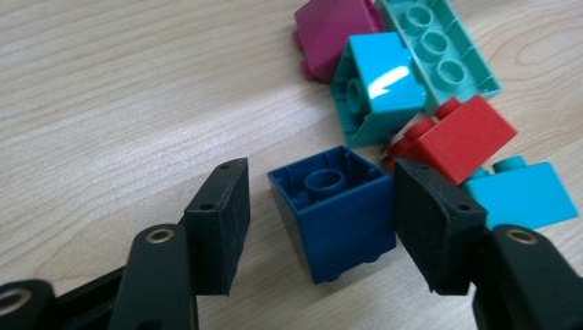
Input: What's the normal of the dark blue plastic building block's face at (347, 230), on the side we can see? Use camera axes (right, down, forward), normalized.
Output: x=0.39, y=0.32, z=-0.87
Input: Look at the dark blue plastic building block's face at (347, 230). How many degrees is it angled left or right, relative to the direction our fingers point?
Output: right by 23 degrees
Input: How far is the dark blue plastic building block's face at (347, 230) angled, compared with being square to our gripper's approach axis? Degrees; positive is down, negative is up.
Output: 3
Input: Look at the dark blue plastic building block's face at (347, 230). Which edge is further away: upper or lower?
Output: lower
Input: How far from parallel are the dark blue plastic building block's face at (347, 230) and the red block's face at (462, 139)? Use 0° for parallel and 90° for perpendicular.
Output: 41 degrees
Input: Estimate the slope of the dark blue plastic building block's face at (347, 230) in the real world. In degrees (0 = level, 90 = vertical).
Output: 41 degrees
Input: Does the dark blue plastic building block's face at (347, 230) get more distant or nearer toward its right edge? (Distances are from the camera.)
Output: more distant
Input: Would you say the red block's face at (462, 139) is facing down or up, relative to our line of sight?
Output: up
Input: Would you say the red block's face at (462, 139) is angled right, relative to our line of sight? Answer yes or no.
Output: yes
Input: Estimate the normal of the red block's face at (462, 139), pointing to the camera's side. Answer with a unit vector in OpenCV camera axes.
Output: x=0.08, y=-0.30, z=-0.95
